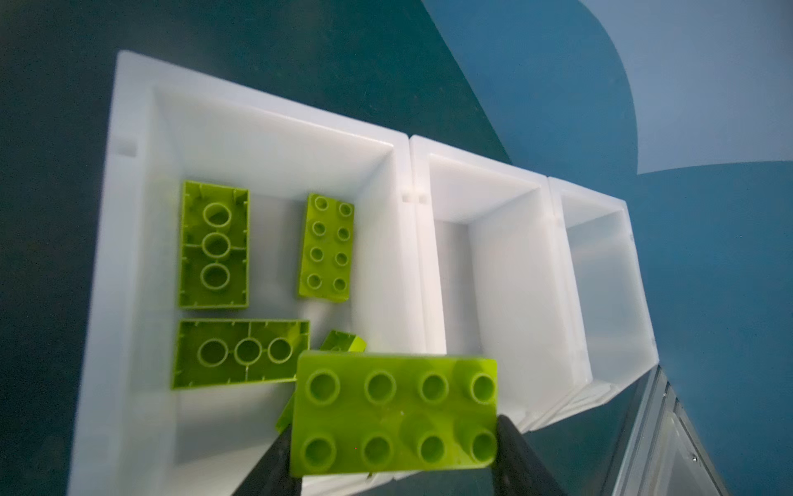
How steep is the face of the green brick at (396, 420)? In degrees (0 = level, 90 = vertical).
17°
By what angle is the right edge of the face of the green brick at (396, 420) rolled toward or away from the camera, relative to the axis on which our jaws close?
away by 9°
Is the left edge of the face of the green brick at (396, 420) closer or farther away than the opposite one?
closer
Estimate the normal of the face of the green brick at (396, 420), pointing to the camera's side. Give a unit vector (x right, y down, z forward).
x=0.19, y=-0.21, z=-0.96
